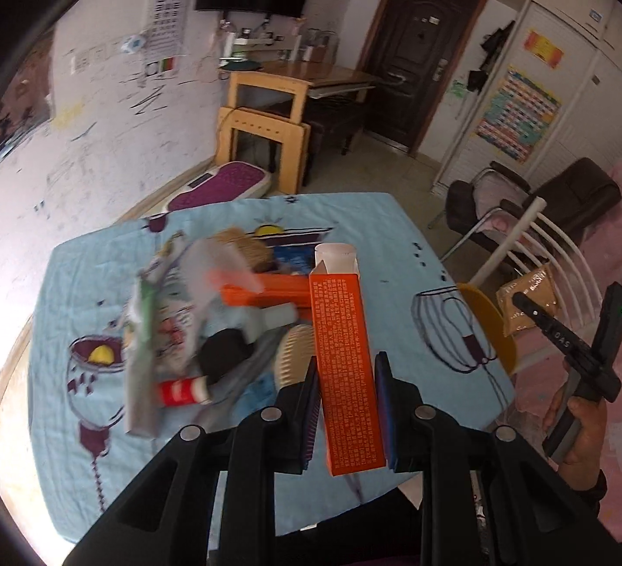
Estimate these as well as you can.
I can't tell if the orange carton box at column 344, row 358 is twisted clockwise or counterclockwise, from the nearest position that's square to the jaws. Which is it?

CCW

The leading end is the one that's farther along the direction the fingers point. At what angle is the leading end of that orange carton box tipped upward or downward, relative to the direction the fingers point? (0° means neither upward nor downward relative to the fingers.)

up by 53°

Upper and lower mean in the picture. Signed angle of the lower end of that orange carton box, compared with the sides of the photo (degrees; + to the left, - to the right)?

-7

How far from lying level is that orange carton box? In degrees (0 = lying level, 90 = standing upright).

11°

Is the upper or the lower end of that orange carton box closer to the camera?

lower

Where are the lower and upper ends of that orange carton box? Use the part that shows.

column 359, row 473 and column 330, row 243

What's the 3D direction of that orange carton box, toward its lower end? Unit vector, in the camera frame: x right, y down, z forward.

(0.07, 0.90, -0.42)

